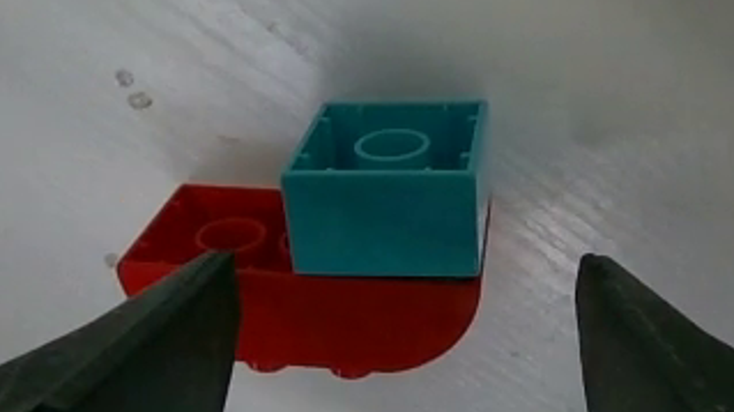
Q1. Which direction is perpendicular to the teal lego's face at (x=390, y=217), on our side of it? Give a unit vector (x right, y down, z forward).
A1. (-0.21, 0.41, -0.89)

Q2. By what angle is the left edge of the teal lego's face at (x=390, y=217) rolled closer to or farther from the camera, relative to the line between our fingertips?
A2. 7° farther.

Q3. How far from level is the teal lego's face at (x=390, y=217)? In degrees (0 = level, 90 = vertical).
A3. 4°.

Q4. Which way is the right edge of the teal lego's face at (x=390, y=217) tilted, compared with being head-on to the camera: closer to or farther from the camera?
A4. Closer.

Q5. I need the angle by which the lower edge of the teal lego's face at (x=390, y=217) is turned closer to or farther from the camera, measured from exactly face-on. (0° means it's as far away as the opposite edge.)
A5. 25° farther.

